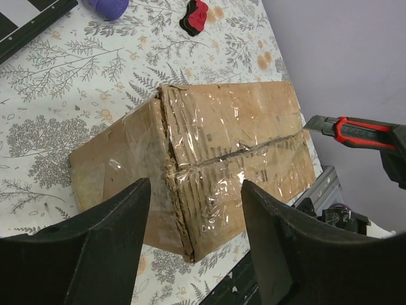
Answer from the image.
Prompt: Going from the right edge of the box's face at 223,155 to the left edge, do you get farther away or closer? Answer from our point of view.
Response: closer

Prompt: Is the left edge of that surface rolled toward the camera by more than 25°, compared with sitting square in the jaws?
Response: yes

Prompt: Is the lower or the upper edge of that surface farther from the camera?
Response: upper

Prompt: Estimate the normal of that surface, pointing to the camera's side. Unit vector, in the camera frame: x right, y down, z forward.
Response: [0.65, -0.18, -0.74]

